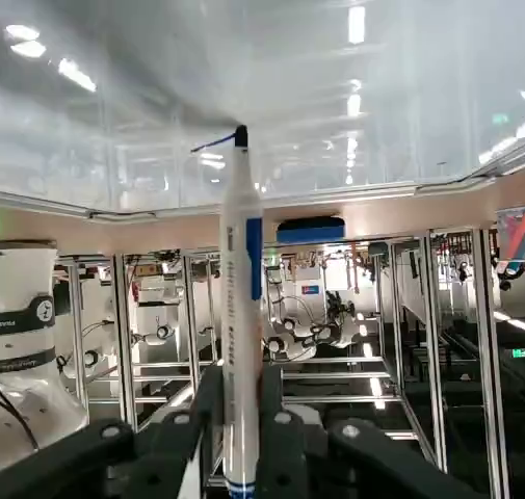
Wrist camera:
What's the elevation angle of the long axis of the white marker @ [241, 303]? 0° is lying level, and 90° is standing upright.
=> 82°
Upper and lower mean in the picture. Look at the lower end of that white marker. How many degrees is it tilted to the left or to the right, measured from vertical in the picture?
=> 0°
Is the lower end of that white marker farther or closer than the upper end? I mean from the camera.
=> farther
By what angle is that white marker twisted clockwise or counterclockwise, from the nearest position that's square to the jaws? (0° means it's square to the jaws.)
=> 1° clockwise
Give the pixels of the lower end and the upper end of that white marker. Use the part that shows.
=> [239, 498] and [242, 126]
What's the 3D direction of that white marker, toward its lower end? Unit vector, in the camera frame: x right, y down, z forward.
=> (-0.01, 1.00, 0.07)
